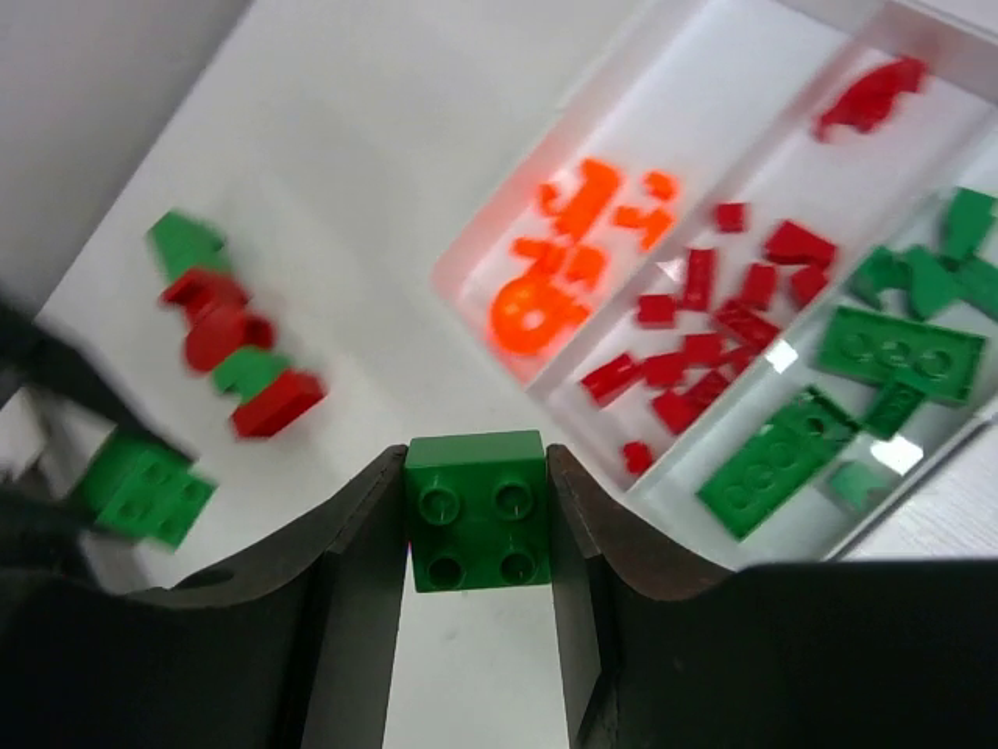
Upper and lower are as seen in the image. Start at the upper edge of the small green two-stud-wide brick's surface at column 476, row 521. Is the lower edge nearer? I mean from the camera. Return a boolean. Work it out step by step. Normal (right, down, forward): x=0.03, y=0.20, z=-0.98
Result: False
